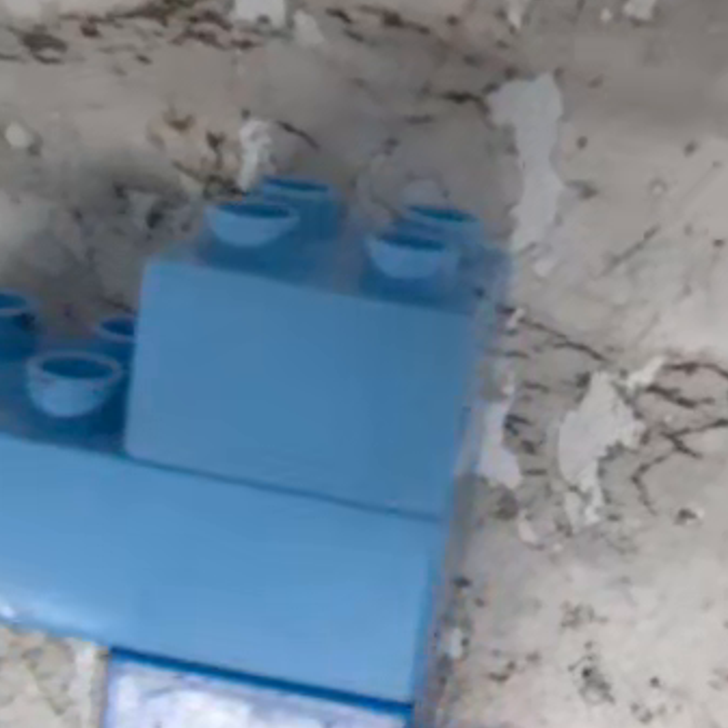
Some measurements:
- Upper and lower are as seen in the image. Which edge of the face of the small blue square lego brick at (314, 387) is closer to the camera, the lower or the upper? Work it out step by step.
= Normal (right, down, forward): (-0.19, 0.26, -0.95)
Result: The upper edge.
